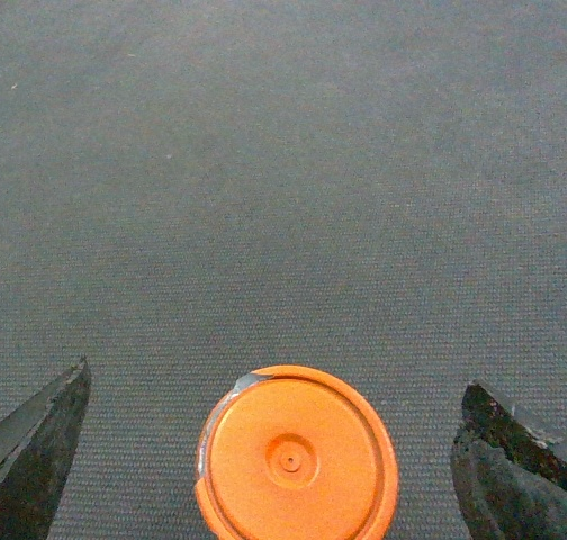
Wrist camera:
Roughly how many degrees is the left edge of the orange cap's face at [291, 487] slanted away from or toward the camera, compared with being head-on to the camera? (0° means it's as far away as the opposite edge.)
toward by 3 degrees
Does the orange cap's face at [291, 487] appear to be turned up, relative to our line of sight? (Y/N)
Y
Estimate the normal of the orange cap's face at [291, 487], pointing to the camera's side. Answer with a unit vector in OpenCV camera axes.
(0.03, -0.56, -0.83)
